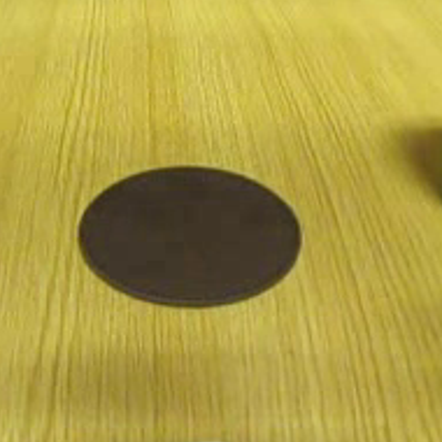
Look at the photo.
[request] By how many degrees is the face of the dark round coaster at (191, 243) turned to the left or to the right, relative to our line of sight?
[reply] 2° right
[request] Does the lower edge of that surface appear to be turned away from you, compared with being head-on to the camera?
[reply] no
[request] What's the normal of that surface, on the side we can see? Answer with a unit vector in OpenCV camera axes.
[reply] x=0.05, y=-0.76, z=-0.65
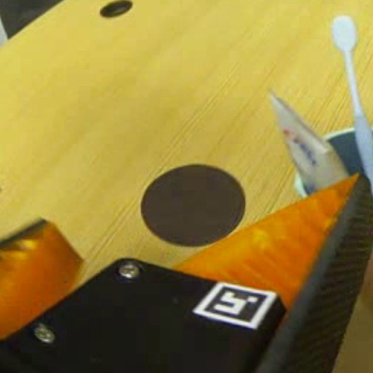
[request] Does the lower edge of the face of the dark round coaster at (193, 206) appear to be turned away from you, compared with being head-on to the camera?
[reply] no
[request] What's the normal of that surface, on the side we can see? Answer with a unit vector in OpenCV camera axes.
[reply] x=-0.37, y=-0.55, z=-0.75
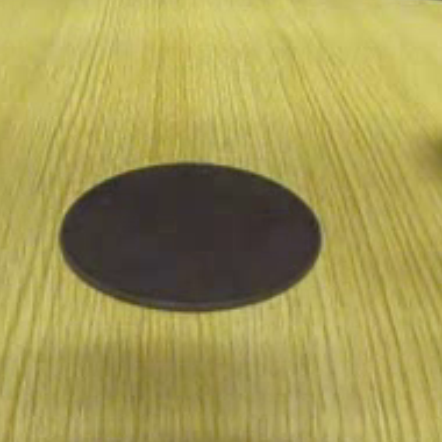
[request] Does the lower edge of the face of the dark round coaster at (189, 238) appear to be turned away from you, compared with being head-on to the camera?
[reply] no
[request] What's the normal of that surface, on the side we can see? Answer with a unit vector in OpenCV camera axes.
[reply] x=0.04, y=-0.80, z=-0.59
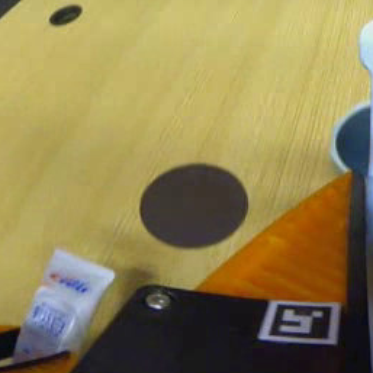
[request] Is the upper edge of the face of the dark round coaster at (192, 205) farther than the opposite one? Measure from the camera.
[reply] yes
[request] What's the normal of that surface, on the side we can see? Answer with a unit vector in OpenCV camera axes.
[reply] x=-0.34, y=-0.48, z=-0.81
